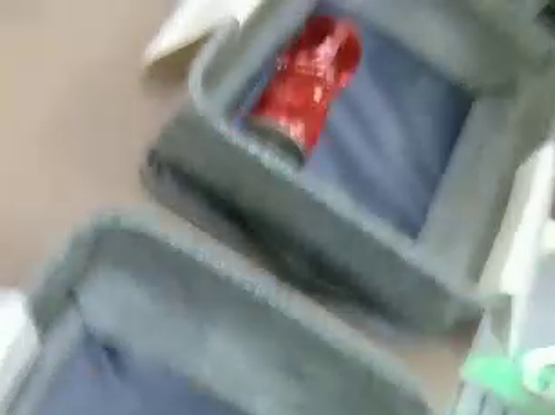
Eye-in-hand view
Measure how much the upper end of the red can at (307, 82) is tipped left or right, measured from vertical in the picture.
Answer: Right by 31 deg
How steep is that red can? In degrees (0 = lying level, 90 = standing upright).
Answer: 1 deg
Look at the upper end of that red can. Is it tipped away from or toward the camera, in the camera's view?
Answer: Away from the camera
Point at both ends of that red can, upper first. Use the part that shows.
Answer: (345, 20) and (271, 145)
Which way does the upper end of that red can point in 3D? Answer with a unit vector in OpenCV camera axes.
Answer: (0.39, -0.74, 0.55)
